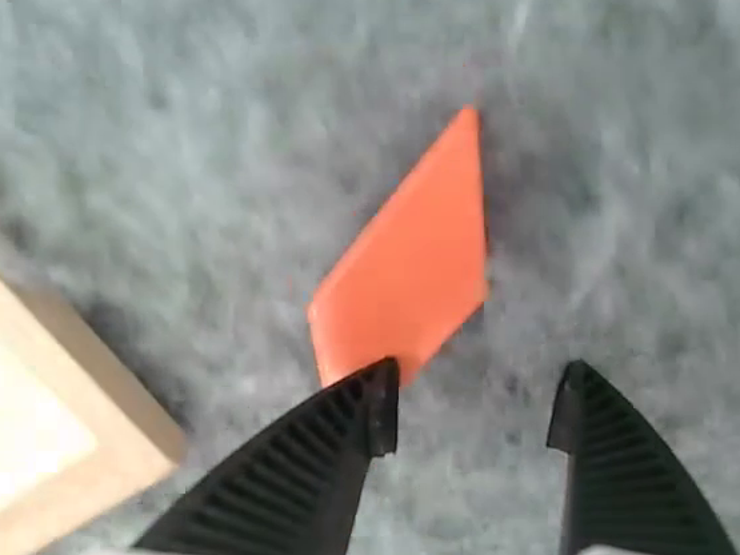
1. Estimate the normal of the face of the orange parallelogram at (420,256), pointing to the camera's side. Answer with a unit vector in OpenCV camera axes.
x=-0.13, y=0.40, z=-0.91
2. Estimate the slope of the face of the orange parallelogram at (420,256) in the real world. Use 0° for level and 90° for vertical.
1 degree
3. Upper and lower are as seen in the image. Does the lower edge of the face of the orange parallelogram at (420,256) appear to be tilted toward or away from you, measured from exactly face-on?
away
